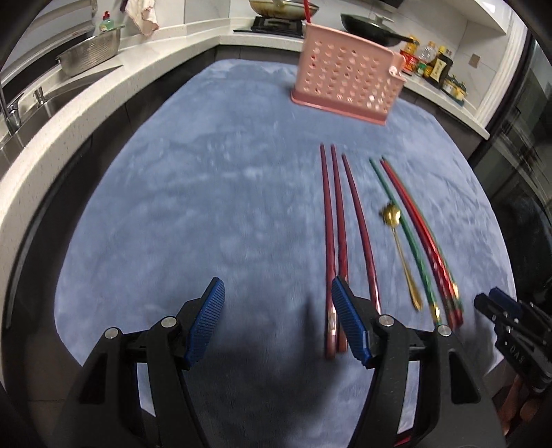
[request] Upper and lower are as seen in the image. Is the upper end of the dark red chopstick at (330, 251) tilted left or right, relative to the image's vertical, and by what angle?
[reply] left by 2°
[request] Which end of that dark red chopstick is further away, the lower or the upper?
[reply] upper
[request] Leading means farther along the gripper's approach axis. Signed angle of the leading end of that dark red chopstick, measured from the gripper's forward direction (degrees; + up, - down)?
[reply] 43
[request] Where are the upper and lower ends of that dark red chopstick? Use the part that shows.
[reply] (321, 143) and (328, 358)
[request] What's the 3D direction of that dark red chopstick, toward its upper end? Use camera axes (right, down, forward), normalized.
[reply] x=0.08, y=-0.85, z=0.52
